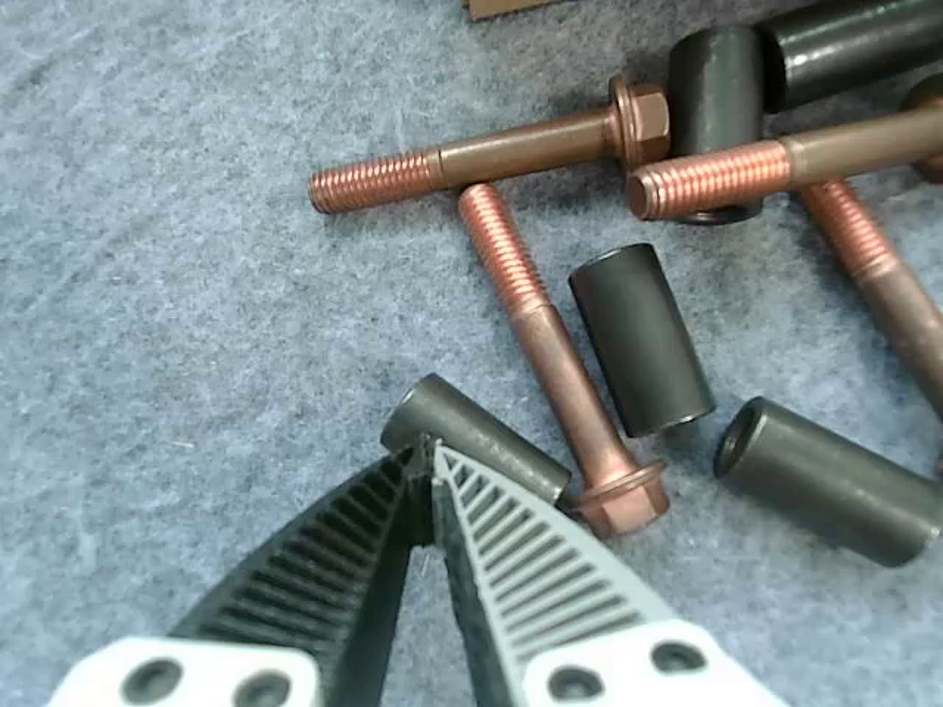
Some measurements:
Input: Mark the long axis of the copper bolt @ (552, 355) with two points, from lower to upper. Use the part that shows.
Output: (638, 529) and (469, 187)
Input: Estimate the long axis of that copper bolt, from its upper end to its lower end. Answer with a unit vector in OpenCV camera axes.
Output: [0.40, 0.88, -0.25]
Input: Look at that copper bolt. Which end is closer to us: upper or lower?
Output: the lower end
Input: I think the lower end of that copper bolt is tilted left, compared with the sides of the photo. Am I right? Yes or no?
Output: no
